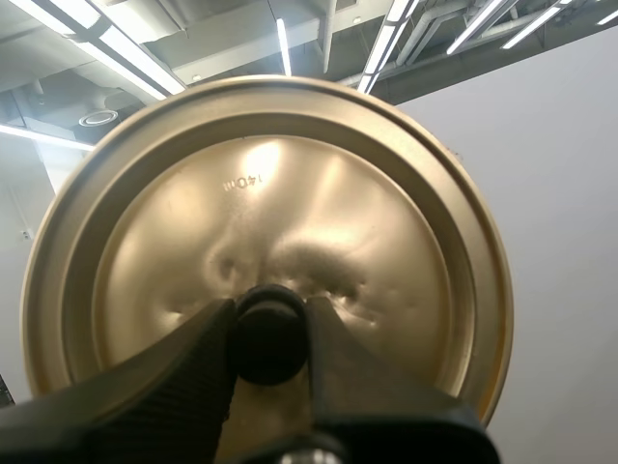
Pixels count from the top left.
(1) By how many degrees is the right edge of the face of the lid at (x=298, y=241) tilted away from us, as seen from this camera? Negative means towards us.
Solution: 1
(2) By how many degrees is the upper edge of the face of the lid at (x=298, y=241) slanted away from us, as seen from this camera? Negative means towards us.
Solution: 0
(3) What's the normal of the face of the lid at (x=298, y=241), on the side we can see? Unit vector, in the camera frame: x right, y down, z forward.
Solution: (0.04, -0.02, -1.00)
